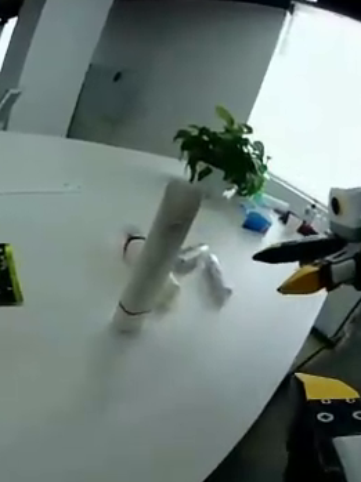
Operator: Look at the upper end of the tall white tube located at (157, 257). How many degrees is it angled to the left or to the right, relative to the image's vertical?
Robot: 24 degrees to the right
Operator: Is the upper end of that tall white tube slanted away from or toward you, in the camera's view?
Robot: Toward me
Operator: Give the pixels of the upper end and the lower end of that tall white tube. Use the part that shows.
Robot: (189, 183) and (123, 331)
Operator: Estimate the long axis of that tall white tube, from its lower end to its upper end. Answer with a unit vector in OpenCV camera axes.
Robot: [0.40, -0.86, -0.33]
